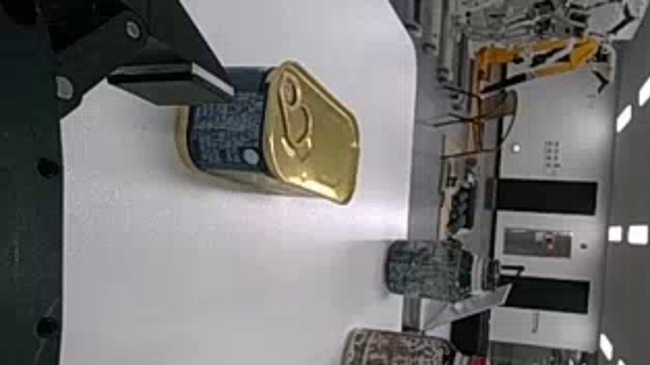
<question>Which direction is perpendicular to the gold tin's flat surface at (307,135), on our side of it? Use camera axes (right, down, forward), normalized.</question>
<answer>x=0.88, y=0.02, z=-0.47</answer>
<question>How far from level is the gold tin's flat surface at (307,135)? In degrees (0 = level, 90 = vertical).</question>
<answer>2°.</answer>
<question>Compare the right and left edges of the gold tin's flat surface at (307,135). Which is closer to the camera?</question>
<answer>Left.</answer>
